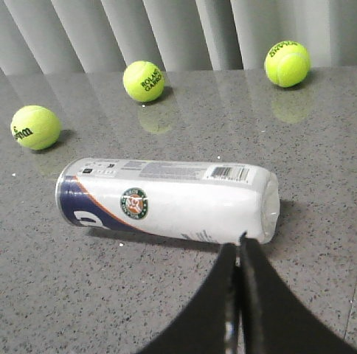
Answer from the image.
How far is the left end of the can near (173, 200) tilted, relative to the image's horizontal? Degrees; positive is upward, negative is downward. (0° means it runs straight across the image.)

3

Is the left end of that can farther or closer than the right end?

Farther.

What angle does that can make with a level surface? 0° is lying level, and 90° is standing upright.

1 degree.

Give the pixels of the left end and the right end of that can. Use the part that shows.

(55, 193) and (279, 206)

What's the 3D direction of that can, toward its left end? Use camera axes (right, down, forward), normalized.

(-0.88, -0.03, 0.47)

